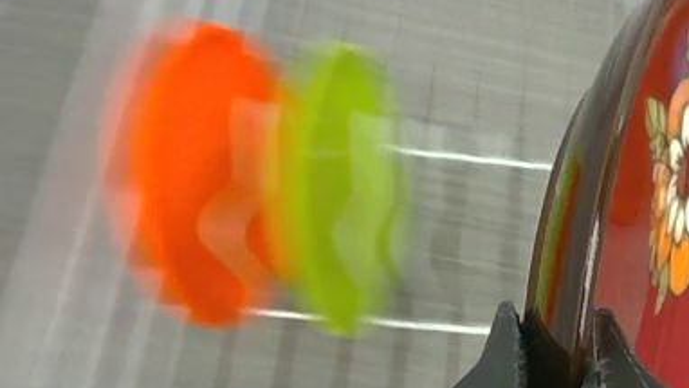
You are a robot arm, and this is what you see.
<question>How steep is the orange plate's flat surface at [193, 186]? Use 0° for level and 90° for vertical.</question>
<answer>59 degrees</answer>
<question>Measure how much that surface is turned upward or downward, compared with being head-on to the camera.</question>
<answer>downward by 5 degrees</answer>
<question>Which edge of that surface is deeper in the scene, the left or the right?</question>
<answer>the right edge</answer>
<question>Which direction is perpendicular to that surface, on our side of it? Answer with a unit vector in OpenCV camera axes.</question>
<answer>[0.74, 0.08, -0.66]</answer>
